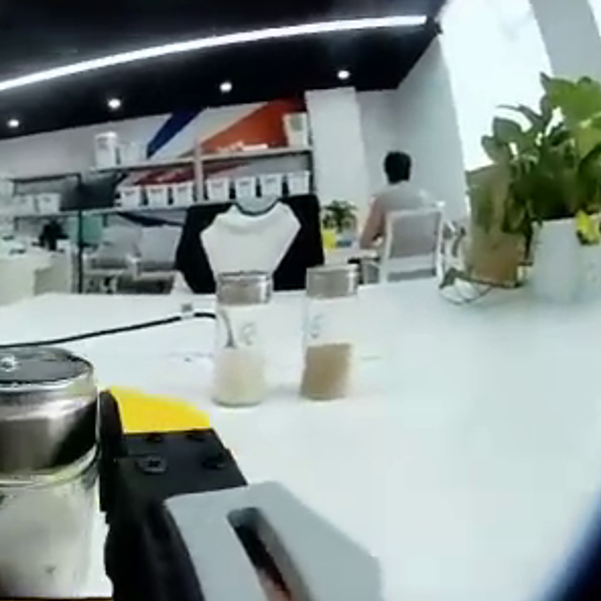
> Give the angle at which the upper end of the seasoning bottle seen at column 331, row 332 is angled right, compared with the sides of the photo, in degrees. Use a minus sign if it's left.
3
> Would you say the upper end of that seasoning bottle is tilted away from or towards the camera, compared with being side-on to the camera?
Towards the camera
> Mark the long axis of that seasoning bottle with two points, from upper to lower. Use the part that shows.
column 332, row 265 and column 324, row 399
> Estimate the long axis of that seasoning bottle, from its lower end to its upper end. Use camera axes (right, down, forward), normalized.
x=-0.02, y=-0.99, z=-0.15
